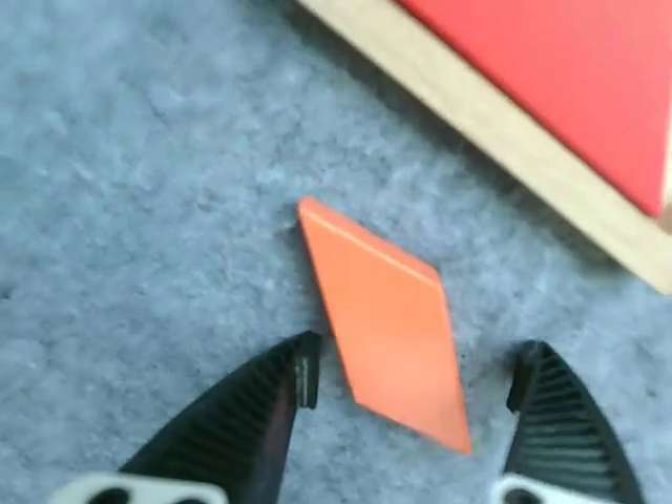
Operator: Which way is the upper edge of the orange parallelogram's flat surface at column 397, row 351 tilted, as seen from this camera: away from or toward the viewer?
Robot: Toward.
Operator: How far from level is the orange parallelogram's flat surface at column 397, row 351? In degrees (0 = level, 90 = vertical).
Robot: 1 degree.
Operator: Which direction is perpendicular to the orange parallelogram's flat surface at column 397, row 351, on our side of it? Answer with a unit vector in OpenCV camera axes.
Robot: x=-0.04, y=0.39, z=-0.92
